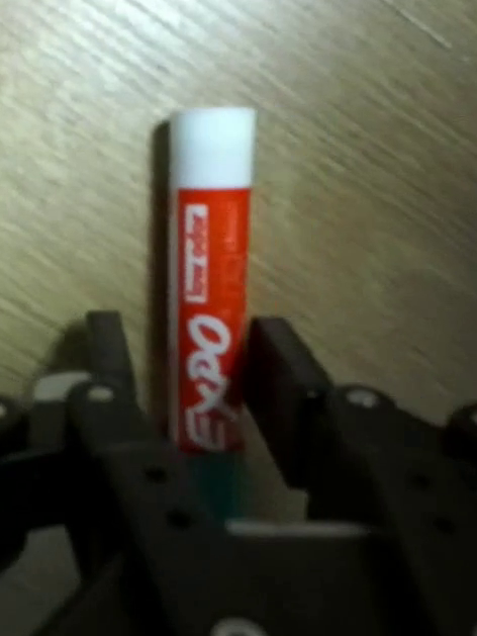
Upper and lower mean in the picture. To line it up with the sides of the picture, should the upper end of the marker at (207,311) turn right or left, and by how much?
turn it 1° left
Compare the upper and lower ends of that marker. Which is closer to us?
upper
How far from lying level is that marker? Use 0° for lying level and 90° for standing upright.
1°
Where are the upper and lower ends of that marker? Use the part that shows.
(211,108) and (204,517)
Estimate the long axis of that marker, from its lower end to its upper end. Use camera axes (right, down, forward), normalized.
x=0.03, y=-0.98, z=-0.21
